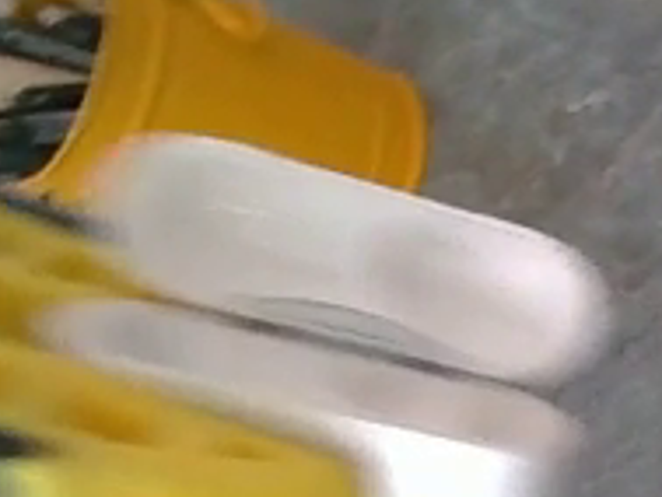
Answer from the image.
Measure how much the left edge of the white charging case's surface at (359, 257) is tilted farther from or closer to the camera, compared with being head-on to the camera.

farther from the camera by 4°

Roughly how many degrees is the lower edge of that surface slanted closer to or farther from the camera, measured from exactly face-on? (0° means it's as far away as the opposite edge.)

closer to the camera by 17°

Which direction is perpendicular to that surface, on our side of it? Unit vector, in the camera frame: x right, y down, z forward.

[-0.08, -0.29, -0.95]

